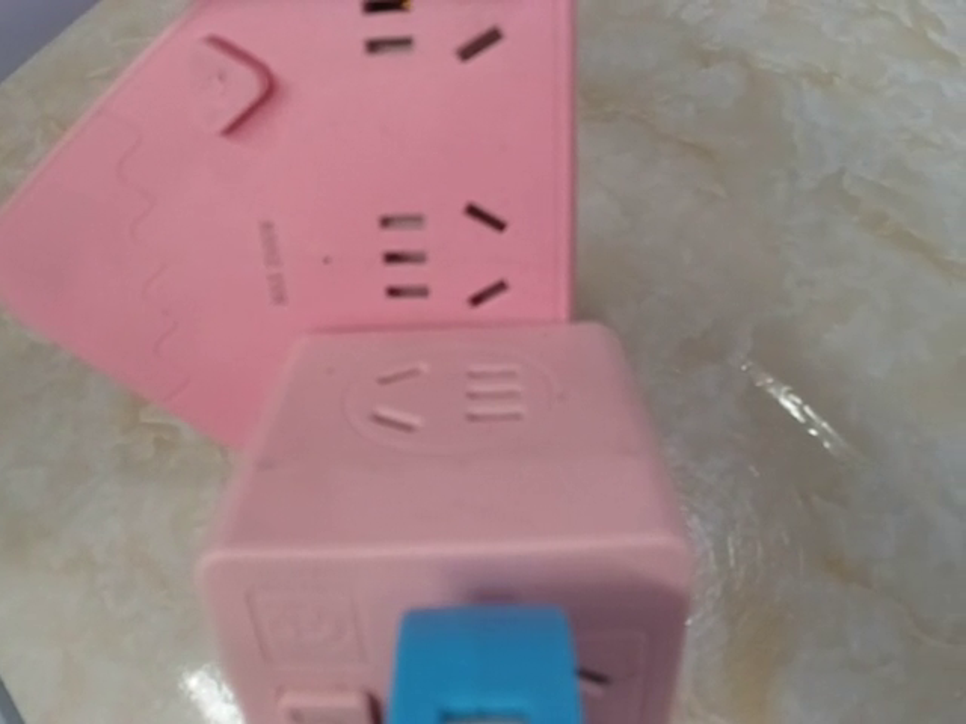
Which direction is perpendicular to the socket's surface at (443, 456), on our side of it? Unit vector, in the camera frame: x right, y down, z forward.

(-0.02, -0.88, -0.47)

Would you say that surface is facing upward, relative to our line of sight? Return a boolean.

True

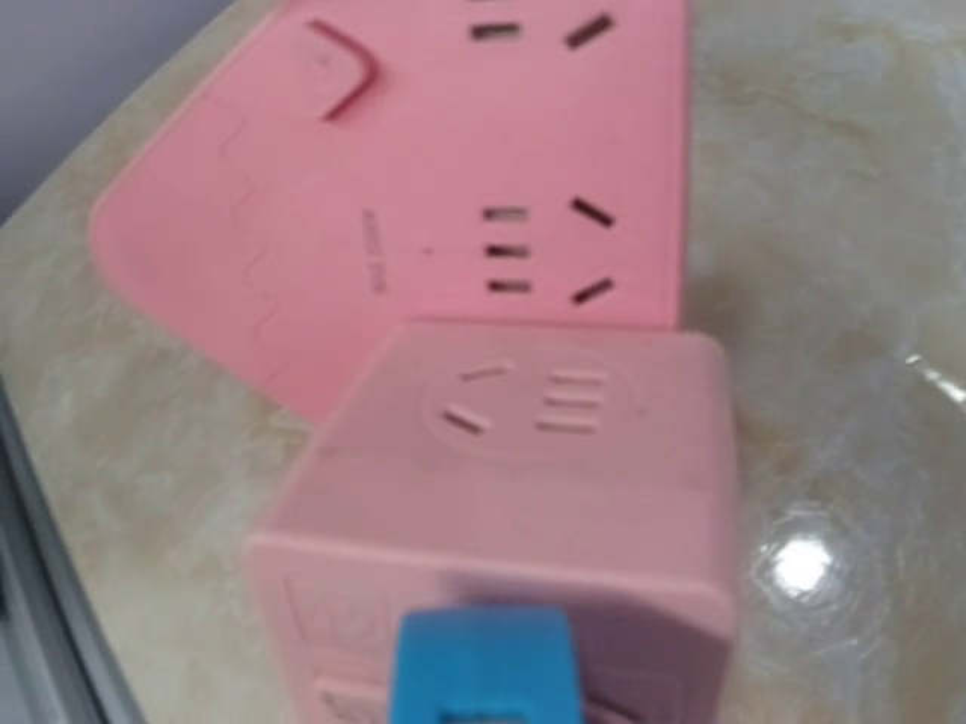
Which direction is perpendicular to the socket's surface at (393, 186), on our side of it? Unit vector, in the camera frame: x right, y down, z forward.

(-0.23, 0.46, -0.86)

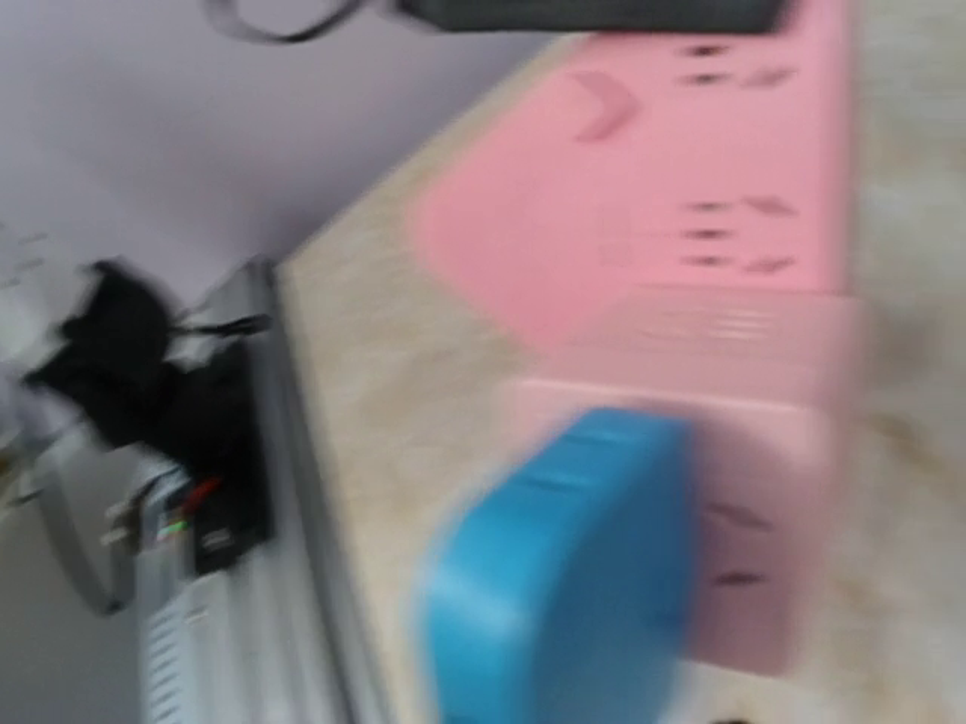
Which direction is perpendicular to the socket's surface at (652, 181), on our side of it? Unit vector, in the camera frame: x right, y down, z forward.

(-0.52, 0.34, -0.79)

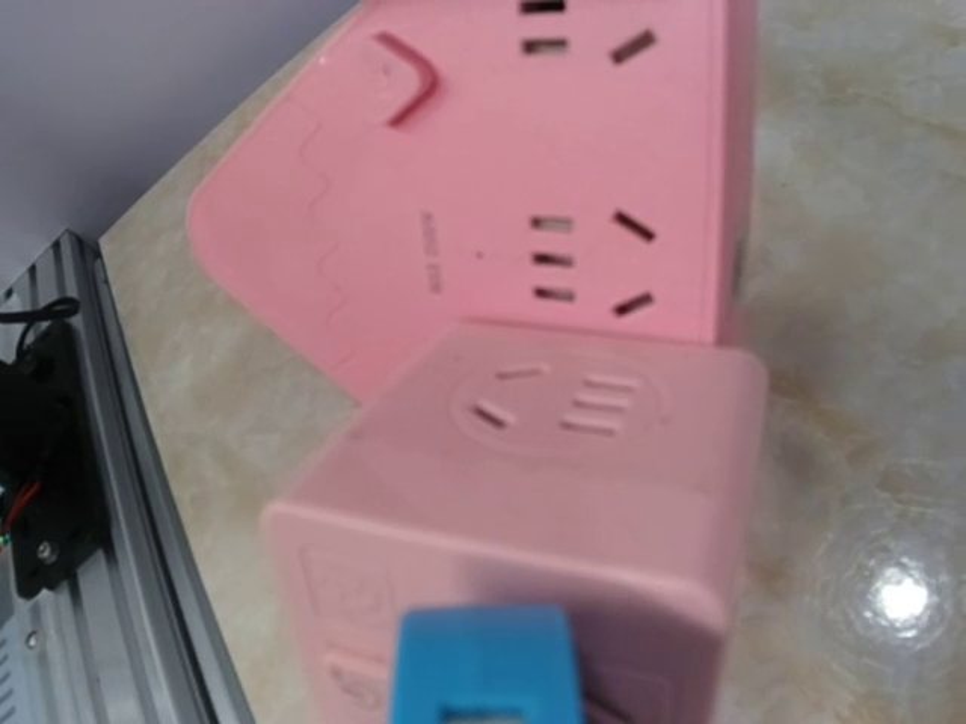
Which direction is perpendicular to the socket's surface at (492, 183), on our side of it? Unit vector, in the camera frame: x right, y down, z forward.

(-0.43, 0.42, -0.80)

